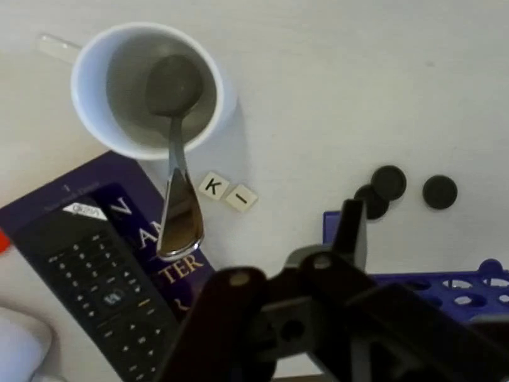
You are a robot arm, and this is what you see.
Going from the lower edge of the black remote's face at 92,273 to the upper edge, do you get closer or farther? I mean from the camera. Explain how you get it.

Normal (right, down, forward): x=-0.05, y=0.20, z=-0.98
Result: Closer.

